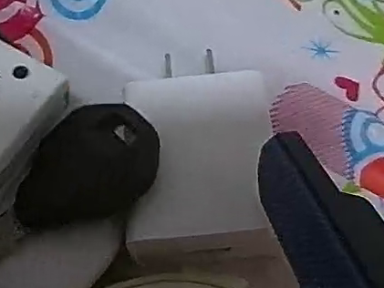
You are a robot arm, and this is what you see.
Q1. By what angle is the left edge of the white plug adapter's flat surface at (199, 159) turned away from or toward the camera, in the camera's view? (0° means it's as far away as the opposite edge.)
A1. Toward the camera by 1°.

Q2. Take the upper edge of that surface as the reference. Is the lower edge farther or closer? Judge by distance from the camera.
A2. Closer.

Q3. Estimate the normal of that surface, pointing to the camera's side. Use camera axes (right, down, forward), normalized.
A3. [0.01, -0.44, -0.90]

